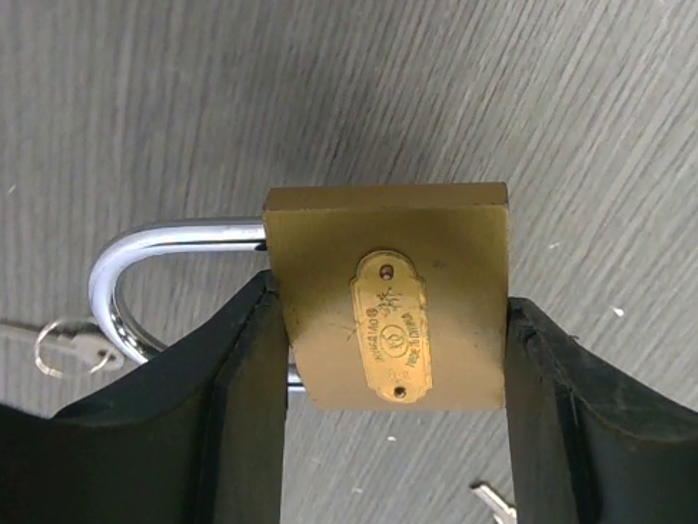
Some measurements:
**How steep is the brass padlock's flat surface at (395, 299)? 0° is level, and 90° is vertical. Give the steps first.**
Normal (right, down, forward): [-0.15, 0.55, -0.82]
Up: [-0.13, 0.59, -0.80]
Result: 3°.

